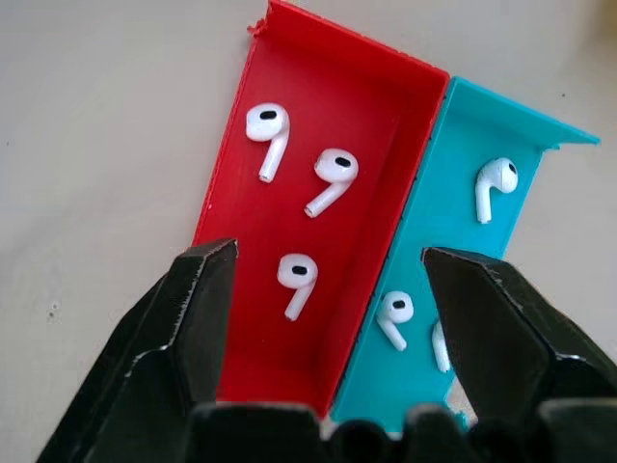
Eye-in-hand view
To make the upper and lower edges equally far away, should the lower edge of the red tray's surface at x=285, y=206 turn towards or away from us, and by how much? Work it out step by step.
Normal (right, down, forward): x=0.16, y=0.17, z=-0.97
Result: turn it 6° towards us
